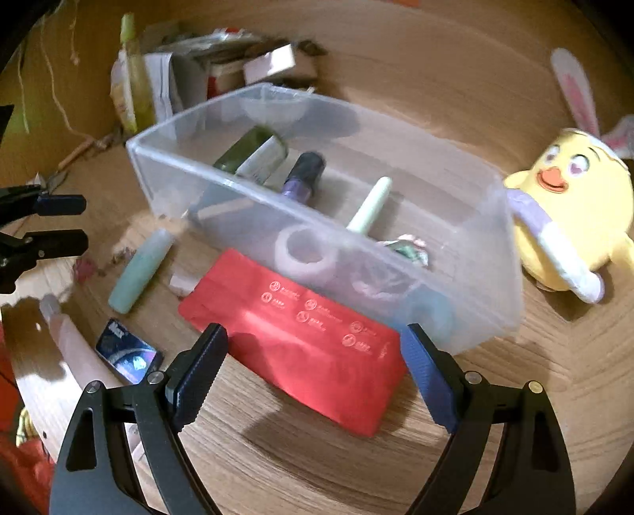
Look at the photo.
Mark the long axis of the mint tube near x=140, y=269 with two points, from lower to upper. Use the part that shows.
x=115, y=311 and x=168, y=229
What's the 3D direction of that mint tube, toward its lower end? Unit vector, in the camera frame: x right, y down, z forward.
(-0.24, 0.76, -0.60)
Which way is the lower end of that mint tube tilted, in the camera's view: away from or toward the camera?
Toward the camera.
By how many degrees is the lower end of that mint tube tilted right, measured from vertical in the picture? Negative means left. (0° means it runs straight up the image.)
-33
